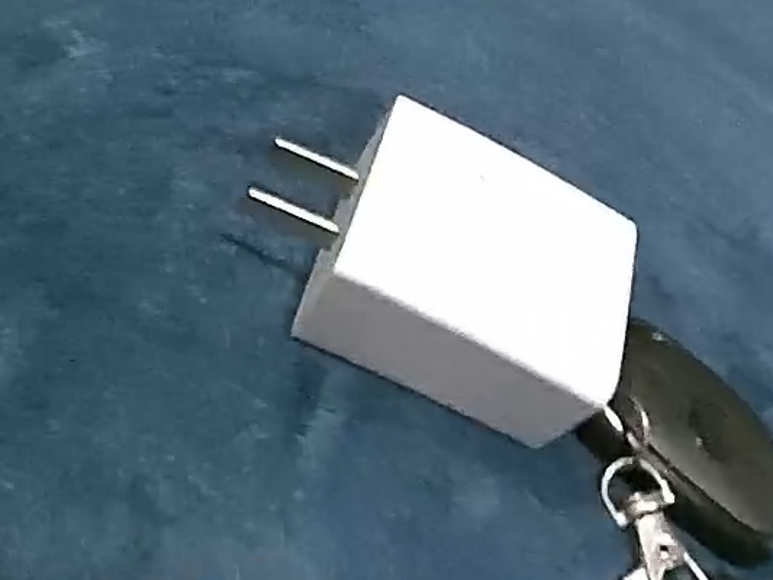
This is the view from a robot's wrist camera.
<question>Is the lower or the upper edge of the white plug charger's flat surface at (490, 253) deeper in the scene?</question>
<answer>upper</answer>
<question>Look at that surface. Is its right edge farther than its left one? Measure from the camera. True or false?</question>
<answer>true</answer>
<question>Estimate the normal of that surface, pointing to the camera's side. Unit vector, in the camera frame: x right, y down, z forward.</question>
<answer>(0.35, -0.45, -0.82)</answer>
